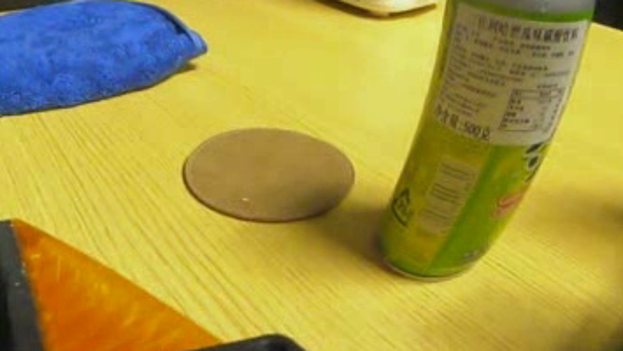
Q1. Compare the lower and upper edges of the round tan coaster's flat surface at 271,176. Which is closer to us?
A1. Lower.

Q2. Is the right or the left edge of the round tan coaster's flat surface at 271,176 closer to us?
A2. Left.

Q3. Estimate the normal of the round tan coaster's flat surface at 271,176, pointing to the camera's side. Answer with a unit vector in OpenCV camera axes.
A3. (0.19, -0.81, -0.56)

